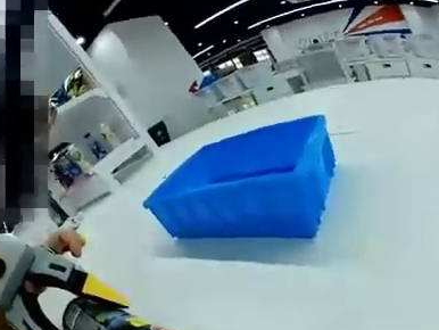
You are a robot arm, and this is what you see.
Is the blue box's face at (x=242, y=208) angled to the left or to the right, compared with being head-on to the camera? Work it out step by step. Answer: Normal (right, down, forward): (-0.41, 0.57, -0.71)
Result: To the left
